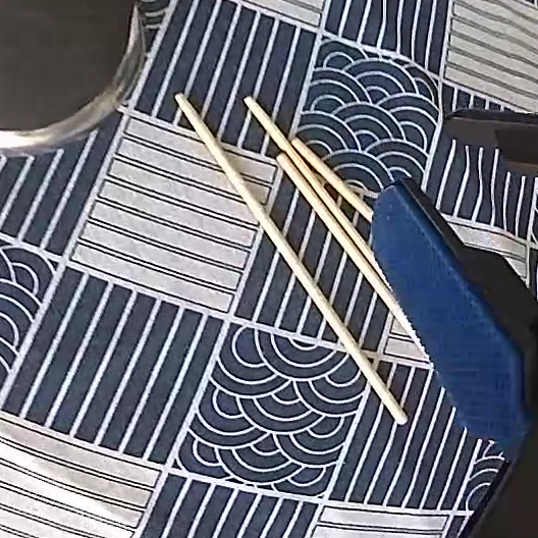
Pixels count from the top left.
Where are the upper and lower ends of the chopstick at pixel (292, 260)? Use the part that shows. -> (177, 94) and (405, 423)
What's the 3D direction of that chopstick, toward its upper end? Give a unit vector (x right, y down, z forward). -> [-0.56, -0.82, -0.12]
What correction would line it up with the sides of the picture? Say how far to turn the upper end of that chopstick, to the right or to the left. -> Turn it 35 degrees right
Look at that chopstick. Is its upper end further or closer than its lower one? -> Closer
